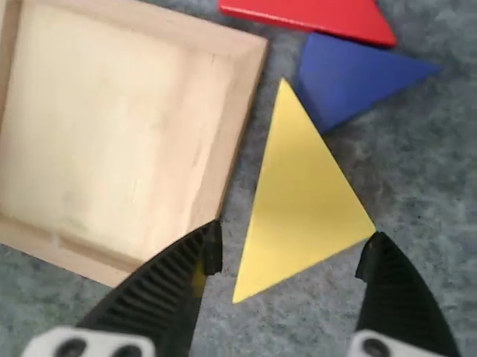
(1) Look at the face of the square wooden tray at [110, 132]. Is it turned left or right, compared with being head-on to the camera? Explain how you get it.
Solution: Normal (right, down, forward): [-0.22, 0.15, -0.96]
Result: left
